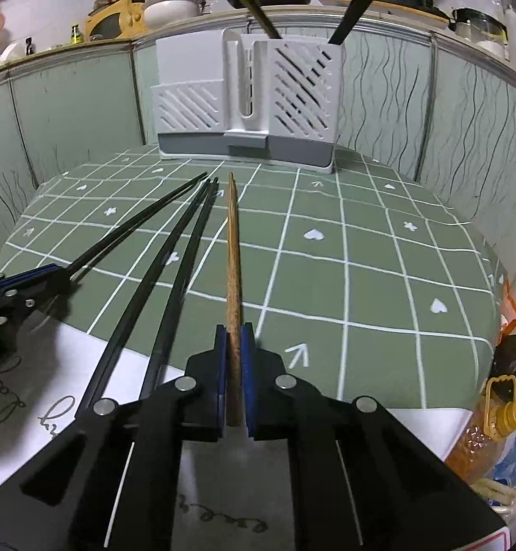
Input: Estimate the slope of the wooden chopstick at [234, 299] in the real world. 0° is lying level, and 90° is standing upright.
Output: 1 deg
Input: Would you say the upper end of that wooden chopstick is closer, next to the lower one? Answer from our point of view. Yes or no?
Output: no
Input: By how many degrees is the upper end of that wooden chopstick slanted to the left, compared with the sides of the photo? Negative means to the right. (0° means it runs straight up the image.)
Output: 1
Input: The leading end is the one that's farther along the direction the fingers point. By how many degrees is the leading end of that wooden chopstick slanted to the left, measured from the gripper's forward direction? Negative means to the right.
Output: 0
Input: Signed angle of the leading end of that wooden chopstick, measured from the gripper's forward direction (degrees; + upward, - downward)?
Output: 28
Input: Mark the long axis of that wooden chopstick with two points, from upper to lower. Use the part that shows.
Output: [232, 172] and [235, 425]
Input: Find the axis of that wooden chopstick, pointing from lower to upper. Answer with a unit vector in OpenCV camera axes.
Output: [-0.08, -0.69, 0.72]
